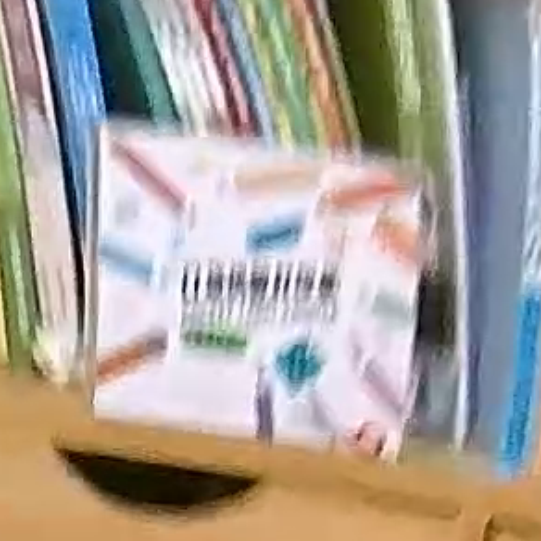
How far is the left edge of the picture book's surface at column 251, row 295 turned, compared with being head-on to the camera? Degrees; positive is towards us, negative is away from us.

11

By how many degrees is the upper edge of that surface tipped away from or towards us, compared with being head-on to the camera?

8° towards.

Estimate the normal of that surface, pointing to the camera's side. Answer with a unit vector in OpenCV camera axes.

[0.20, 0.11, -0.97]

